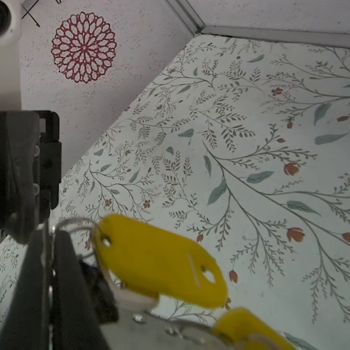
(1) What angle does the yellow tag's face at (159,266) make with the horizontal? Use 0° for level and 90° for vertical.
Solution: 67 deg.
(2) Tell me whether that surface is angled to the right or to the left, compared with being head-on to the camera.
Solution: Right.
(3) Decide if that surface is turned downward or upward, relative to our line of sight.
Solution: Up.
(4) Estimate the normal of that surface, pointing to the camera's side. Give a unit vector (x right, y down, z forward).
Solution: [0.56, -0.63, -0.54]
